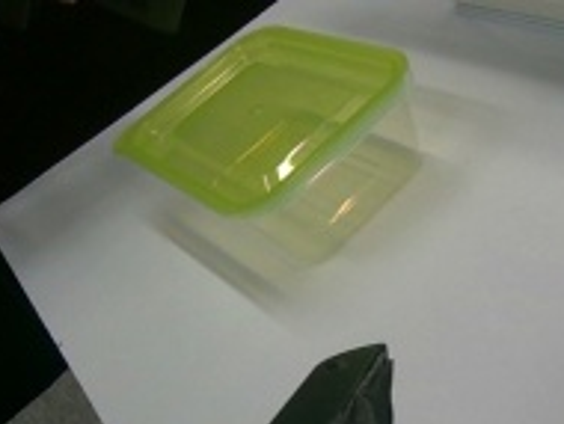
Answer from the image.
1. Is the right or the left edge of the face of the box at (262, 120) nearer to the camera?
The right edge
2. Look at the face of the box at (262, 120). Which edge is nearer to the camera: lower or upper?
The lower edge
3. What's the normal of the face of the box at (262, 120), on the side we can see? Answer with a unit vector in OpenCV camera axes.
x=-0.53, y=-0.66, z=-0.52
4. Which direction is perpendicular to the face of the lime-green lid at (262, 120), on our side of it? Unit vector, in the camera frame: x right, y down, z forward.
x=-0.53, y=-0.66, z=-0.52
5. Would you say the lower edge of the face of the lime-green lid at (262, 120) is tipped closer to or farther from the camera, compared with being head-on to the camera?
Closer to the camera
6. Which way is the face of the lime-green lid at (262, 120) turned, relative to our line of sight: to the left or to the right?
To the left
